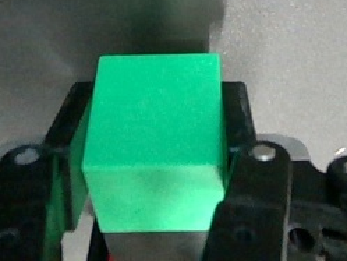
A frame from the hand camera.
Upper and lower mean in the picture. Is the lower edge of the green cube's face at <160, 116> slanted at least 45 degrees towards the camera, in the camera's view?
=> no
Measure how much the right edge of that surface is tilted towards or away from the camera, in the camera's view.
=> 3 degrees towards
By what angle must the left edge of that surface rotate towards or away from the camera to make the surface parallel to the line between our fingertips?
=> turn it 1 degree away from the camera
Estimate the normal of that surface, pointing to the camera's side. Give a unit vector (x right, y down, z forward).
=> (-0.02, -0.55, -0.83)
